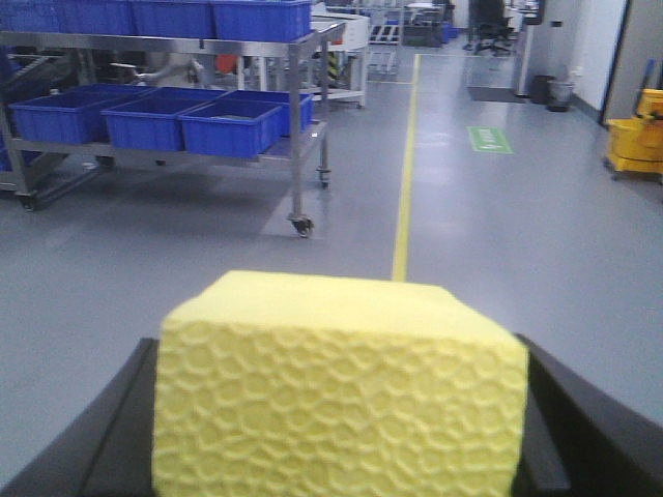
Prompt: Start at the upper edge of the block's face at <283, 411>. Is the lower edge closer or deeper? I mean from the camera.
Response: Deeper.

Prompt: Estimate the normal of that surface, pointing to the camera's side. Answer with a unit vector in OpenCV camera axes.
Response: x=-0.03, y=0.14, z=-0.99

